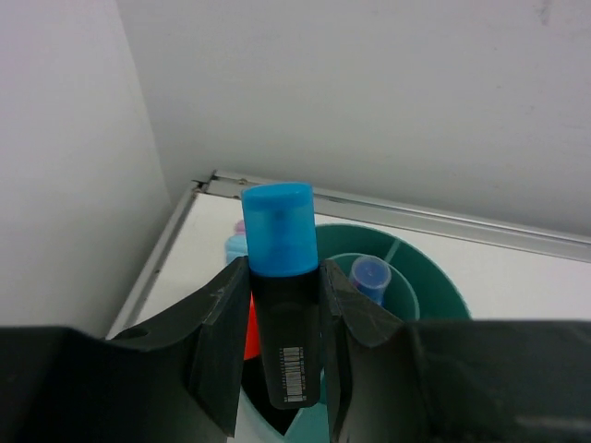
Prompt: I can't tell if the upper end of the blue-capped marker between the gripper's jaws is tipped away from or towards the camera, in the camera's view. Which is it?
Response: towards the camera

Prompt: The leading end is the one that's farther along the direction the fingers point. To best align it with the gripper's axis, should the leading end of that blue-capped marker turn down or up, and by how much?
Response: turn it 59° down

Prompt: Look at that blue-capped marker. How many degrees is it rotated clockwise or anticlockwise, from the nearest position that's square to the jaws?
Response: 3° anticlockwise

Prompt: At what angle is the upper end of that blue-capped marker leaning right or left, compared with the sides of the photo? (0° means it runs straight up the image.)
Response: 4° left

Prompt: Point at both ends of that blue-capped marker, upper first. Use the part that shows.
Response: (276, 183) and (293, 408)

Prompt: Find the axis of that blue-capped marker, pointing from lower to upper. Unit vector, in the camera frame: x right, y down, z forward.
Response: [-0.06, -0.95, -0.32]

